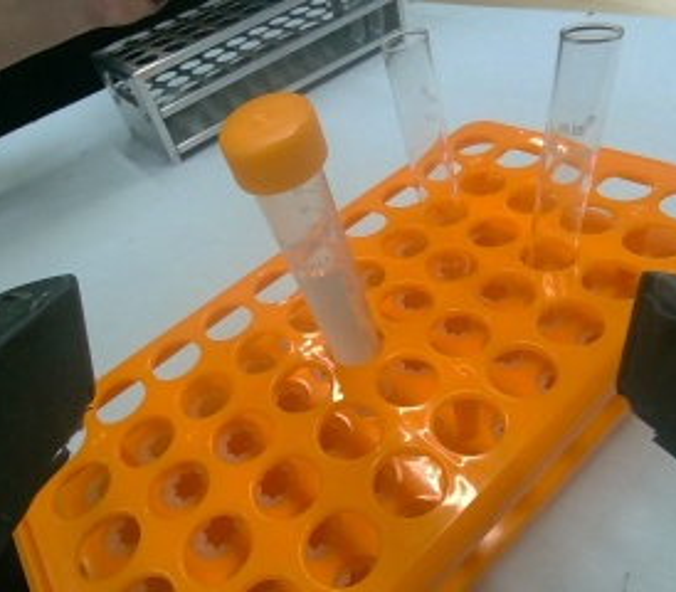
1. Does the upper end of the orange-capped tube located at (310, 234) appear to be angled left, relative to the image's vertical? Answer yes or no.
yes
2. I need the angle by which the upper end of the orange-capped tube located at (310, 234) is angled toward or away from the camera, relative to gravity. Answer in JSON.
{"direction": "toward", "degrees": 8}
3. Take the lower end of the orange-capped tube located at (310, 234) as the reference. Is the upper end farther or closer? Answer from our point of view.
closer
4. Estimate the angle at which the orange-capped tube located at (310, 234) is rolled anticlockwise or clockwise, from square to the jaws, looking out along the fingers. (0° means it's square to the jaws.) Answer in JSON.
{"direction": "anticlockwise", "degrees": 19}
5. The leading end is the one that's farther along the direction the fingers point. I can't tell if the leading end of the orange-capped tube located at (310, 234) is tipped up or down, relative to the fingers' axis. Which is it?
down
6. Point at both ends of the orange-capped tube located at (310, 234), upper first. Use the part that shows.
(255, 98) and (361, 363)
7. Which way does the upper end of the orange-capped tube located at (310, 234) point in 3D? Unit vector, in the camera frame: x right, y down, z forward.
x=-0.23, y=-0.59, z=-0.77
